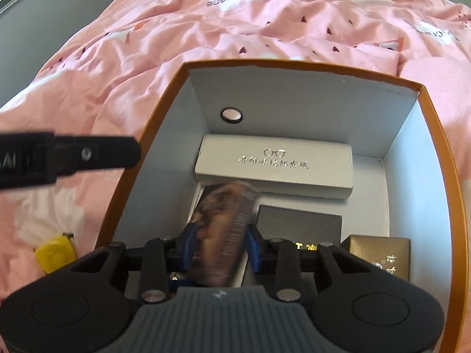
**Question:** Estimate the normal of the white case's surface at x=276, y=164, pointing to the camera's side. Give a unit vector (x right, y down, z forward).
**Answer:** [-0.14, -0.48, -0.87]

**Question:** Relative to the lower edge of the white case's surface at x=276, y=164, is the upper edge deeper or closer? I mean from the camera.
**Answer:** deeper

